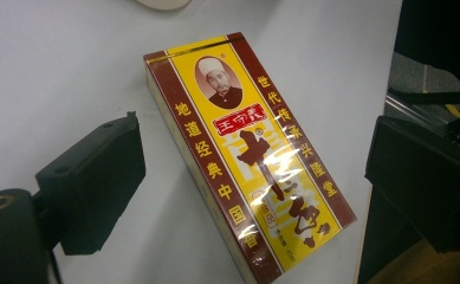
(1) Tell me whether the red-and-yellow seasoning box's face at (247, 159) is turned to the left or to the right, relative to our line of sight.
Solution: right
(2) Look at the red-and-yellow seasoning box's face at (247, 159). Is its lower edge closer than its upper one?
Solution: yes
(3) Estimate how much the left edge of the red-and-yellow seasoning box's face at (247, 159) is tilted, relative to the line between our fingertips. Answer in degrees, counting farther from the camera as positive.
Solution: -15
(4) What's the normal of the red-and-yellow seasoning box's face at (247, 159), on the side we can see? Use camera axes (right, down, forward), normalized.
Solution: [0.23, -0.37, -0.90]
